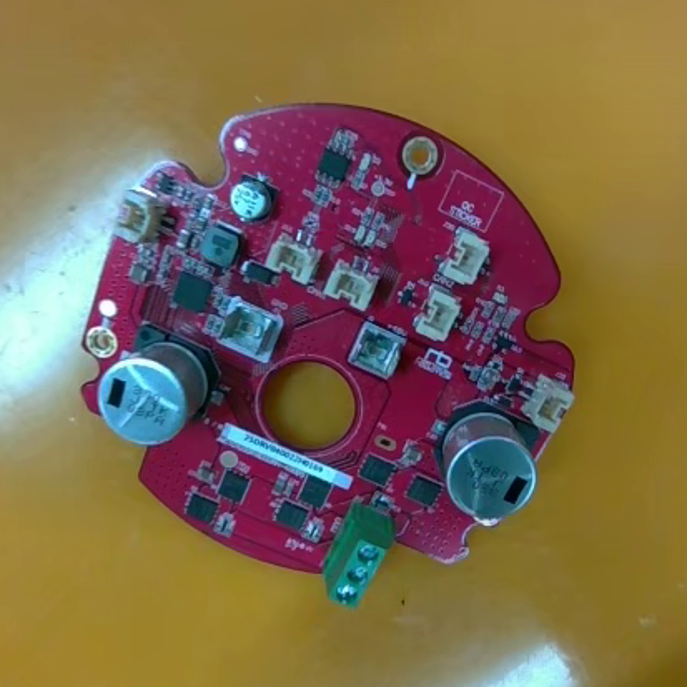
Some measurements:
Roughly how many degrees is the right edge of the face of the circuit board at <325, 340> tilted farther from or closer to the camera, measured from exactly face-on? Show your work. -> Normal (right, down, forward): (-0.09, 0.20, -0.98)
Result: Closer to the camera by 7°
